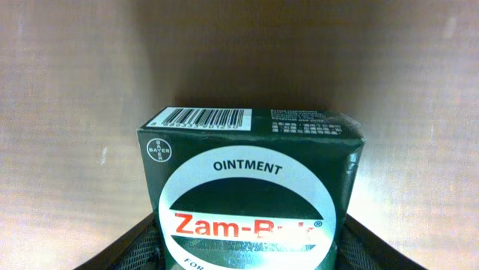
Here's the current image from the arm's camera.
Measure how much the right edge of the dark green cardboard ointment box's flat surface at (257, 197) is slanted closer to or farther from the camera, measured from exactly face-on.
1 degree closer.
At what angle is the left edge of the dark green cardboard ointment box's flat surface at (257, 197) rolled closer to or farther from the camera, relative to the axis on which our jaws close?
4 degrees farther.
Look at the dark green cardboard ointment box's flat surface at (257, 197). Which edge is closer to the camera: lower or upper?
Upper.
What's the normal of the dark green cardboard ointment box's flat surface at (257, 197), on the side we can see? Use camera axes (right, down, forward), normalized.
x=-0.08, y=0.32, z=-0.94
